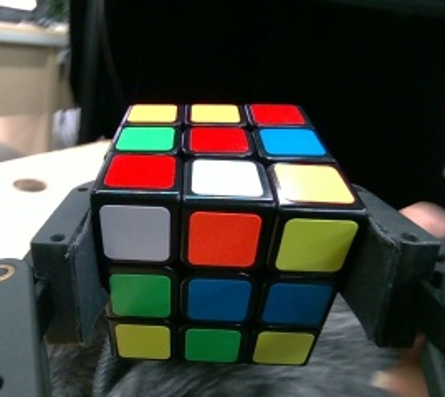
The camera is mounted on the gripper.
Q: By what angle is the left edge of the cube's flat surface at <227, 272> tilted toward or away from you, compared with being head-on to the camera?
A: 4° toward.
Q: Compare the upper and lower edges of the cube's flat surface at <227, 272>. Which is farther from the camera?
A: Lower.
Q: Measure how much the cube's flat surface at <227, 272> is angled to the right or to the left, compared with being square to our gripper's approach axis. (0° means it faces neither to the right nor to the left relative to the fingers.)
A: 3° left.
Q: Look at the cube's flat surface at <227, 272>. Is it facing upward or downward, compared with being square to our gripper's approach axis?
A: Down.
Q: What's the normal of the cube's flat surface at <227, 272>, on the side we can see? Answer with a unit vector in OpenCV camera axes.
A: (0.05, 0.50, -0.86)
